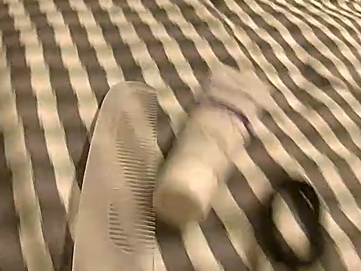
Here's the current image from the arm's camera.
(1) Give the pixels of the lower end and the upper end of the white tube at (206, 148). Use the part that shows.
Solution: (168, 223) and (243, 72)
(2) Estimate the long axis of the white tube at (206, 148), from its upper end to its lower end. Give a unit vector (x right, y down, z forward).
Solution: x=-0.32, y=0.54, z=-0.78
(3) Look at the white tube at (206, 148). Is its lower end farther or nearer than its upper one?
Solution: Nearer.
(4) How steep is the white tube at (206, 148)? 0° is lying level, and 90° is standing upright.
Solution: 2 deg.
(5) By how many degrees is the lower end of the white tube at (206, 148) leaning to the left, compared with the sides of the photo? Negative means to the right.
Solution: 26
